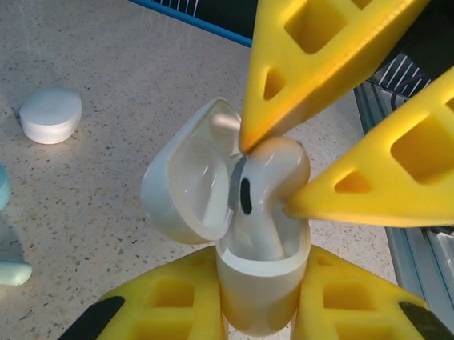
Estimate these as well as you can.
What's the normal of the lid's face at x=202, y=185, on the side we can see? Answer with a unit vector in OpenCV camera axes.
(0.77, -0.48, -0.43)
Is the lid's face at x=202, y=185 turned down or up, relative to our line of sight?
up
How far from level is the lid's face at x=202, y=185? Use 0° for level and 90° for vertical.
35 degrees
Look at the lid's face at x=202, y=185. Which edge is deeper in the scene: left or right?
right
